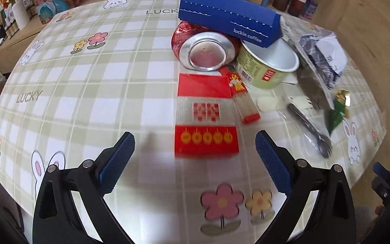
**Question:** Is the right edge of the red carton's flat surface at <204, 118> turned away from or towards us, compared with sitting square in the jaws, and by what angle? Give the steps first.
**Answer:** Normal (right, down, forward): x=0.11, y=-0.41, z=-0.91
Line between the fingertips: x=1.00, y=0.00, z=0.02
Result: 5 deg away

